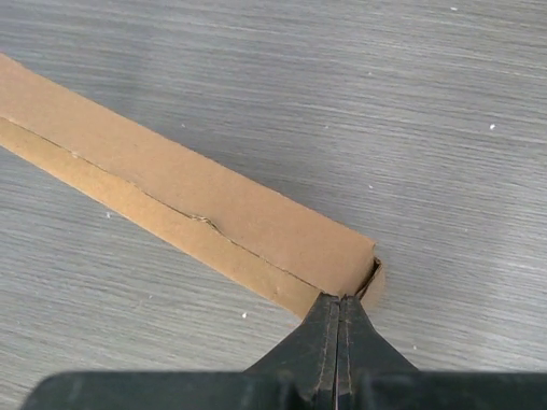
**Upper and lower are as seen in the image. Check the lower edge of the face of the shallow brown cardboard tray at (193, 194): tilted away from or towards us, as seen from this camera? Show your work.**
Normal (right, down, forward): x=-0.05, y=-0.59, z=-0.80
Result: Towards.

